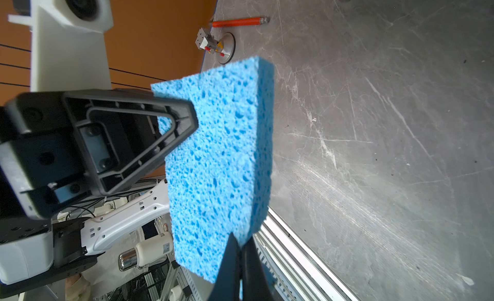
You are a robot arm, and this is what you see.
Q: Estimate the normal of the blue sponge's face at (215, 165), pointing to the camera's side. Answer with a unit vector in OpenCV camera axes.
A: [-0.49, 0.13, -0.86]
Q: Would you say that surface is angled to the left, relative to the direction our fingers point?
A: Yes.
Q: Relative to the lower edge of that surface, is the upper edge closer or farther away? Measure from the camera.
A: Closer.
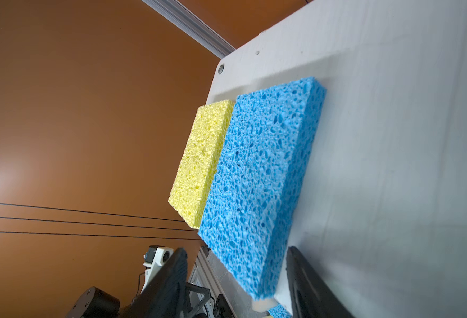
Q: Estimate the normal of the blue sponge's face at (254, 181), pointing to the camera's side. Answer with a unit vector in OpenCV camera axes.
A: [-0.78, -0.26, -0.57]
